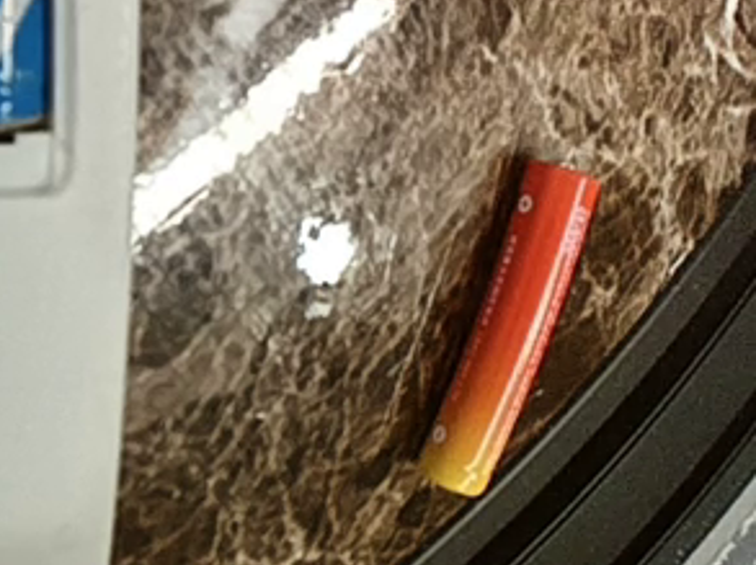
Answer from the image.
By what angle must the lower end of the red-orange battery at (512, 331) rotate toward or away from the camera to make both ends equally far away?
Turn it 3 degrees toward the camera.
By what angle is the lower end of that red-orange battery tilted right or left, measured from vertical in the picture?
21 degrees left.
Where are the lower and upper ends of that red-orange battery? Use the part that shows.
(446, 489) and (565, 168)
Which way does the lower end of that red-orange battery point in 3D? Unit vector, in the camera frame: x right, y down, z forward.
x=-0.35, y=0.94, z=0.06
